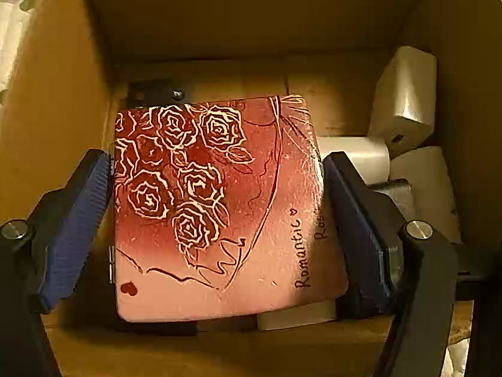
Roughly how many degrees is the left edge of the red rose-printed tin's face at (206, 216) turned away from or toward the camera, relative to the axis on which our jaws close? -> 1 degree away
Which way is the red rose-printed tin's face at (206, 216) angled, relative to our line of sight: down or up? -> up
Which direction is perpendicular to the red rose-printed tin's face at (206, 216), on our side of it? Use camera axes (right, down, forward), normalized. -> [0.09, -0.30, -0.95]
